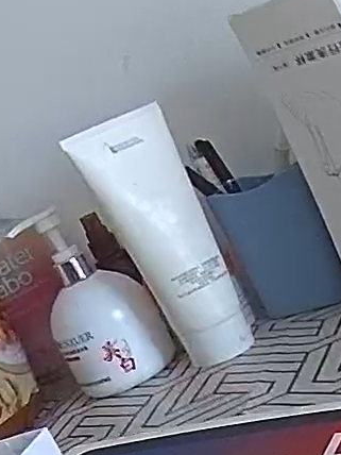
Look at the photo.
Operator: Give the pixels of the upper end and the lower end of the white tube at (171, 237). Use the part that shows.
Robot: (111, 118) and (227, 360)
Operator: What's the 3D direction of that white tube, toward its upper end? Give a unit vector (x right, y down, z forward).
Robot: x=-0.40, y=-0.91, z=-0.03
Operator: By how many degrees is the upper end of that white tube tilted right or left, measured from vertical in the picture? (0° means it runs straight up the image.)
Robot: Left by 25 degrees
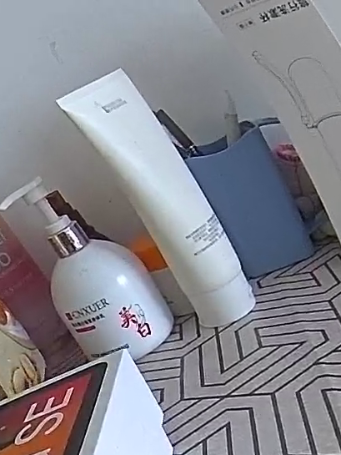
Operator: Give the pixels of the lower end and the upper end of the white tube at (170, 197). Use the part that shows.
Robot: (231, 322) and (96, 80)
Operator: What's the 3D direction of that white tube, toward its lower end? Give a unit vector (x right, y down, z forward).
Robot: x=0.43, y=0.89, z=0.14
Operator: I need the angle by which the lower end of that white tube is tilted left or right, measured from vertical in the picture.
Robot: Right by 29 degrees
